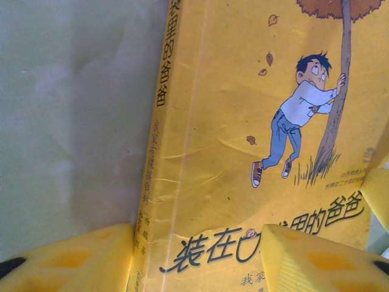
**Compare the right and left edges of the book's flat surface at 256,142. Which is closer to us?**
Left.

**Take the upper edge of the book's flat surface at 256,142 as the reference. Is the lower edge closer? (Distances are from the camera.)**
No.

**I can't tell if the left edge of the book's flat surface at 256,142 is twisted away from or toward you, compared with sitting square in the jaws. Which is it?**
Toward.

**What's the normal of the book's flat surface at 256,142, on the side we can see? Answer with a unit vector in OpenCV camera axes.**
x=0.44, y=0.22, z=-0.87

